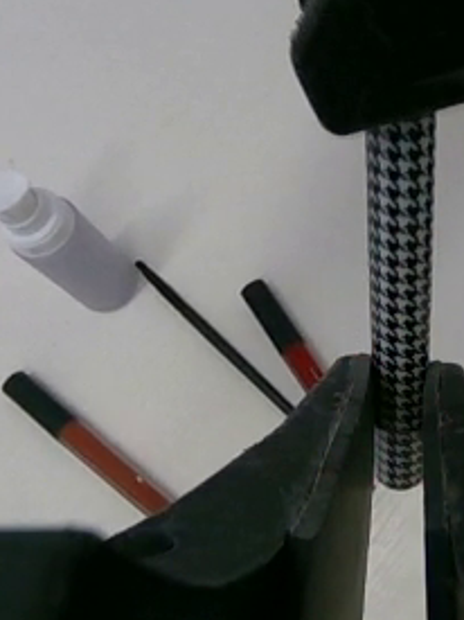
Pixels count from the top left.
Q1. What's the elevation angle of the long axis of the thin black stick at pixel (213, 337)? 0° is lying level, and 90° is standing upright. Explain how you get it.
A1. Ends: left (136, 262); right (288, 410)
Axis, right to left (right, down, forward): x=-0.66, y=-0.65, z=0.37
Up: x=-0.26, y=-0.28, z=-0.93
Result: 0 degrees

